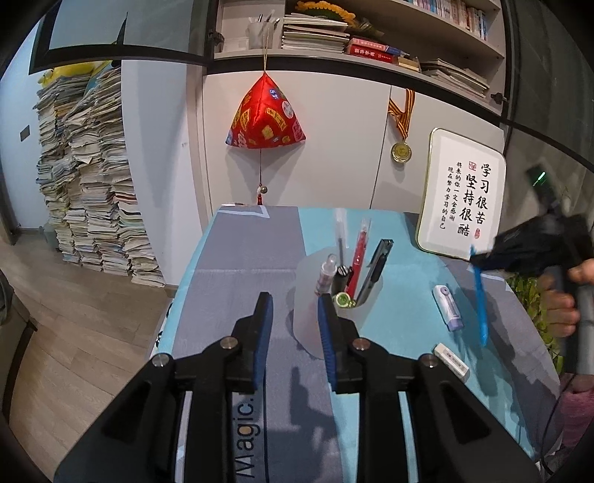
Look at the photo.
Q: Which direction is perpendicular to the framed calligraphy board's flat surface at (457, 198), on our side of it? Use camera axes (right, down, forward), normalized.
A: [-0.22, 0.16, -0.96]
